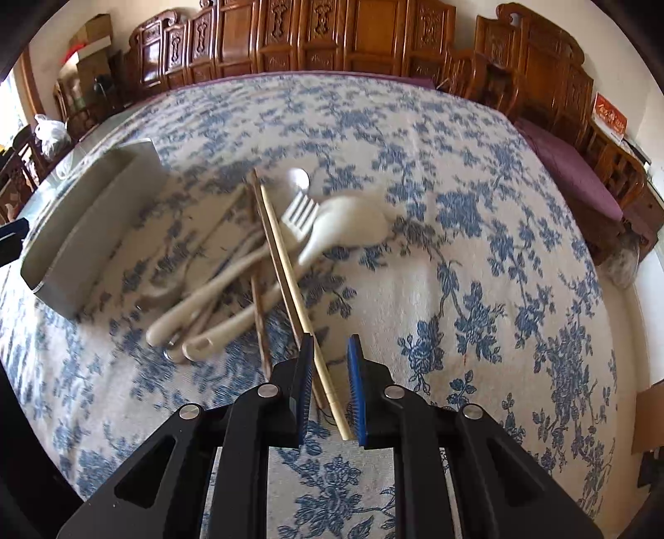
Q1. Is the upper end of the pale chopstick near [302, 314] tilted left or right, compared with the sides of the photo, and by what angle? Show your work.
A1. Ends: upper [263, 185]; lower [349, 439]
Result: 19° left.

